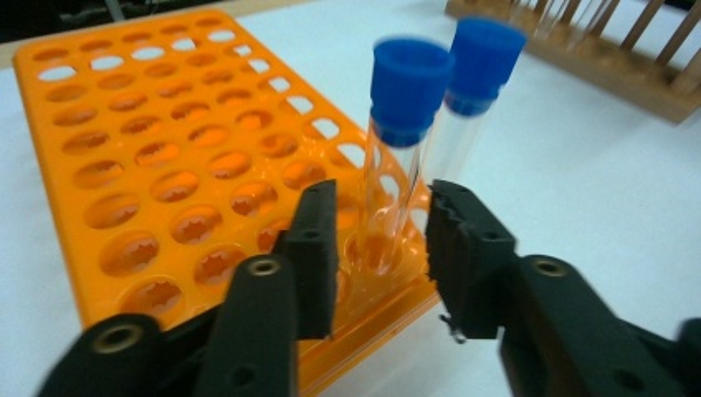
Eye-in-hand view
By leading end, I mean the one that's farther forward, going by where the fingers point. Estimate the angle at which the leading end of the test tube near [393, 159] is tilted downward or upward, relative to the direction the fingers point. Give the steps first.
Ends: lower [373, 271]; upper [416, 39]
Axis, upper to lower (right, down, forward): [-0.04, 0.62, 0.79]
Fingers: [0.00, -0.30, 0.95]
Result: downward by 55 degrees
